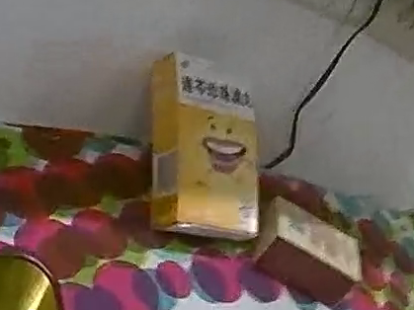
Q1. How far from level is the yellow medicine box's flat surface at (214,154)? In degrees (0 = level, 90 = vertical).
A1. 34°

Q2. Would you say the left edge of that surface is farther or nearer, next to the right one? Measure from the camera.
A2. Nearer

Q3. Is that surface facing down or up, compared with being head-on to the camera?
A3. Up

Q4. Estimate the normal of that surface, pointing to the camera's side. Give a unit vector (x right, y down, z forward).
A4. [0.53, -0.20, -0.83]

